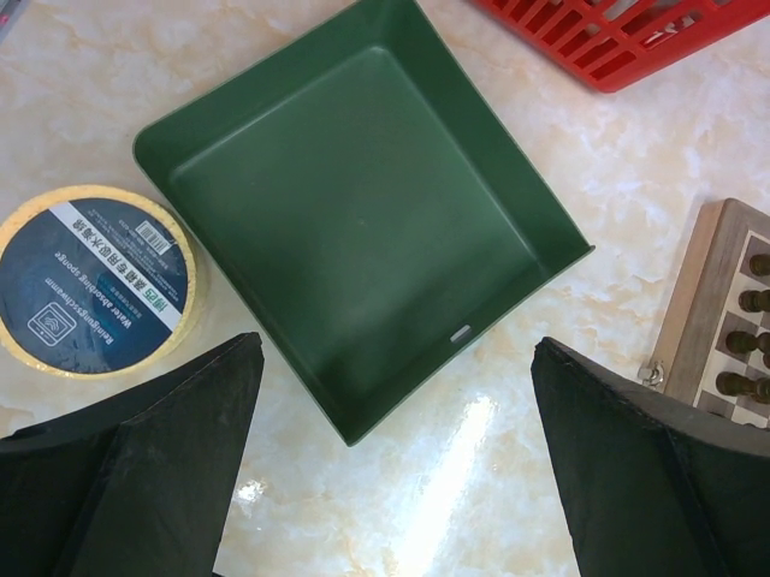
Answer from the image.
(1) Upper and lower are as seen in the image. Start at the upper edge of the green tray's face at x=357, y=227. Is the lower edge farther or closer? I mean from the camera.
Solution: Closer
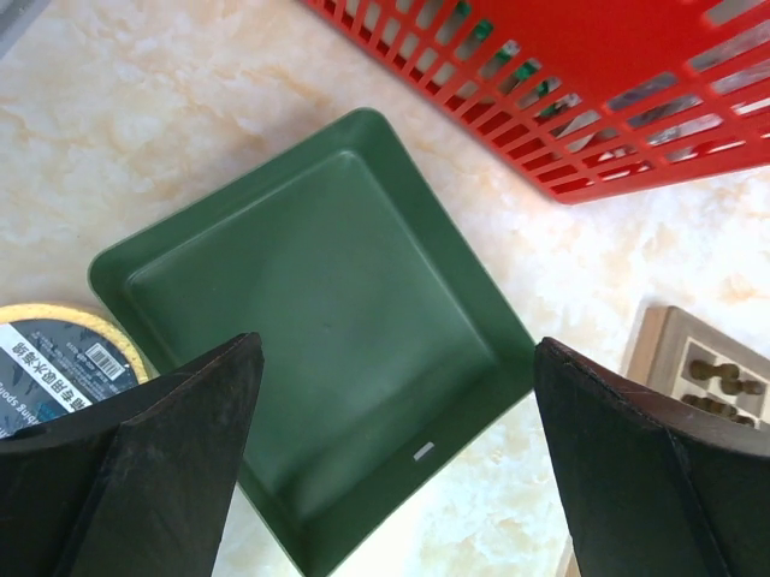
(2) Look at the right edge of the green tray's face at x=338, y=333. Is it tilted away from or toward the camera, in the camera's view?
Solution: Away from the camera
